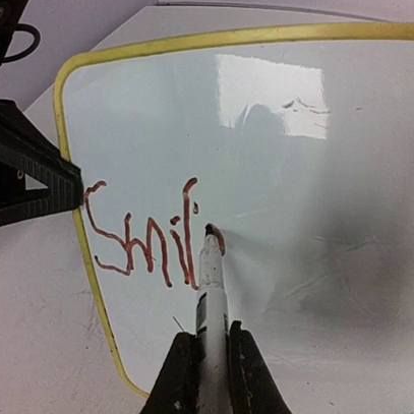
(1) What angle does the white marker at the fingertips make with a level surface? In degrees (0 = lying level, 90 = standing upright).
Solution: 31 degrees
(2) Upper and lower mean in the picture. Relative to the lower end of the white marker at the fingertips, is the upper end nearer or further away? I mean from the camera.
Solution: further away
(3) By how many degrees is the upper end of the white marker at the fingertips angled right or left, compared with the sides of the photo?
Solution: left by 1 degree
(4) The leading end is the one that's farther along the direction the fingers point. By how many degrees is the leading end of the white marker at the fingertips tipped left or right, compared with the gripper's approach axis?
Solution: left by 1 degree
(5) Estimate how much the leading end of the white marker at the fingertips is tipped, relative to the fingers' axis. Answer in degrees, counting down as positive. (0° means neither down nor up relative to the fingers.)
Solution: 10
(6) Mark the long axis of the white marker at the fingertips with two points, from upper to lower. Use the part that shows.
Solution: 209,224 and 214,413
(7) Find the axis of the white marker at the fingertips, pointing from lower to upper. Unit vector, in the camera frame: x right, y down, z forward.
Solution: (0.00, -0.38, 0.92)
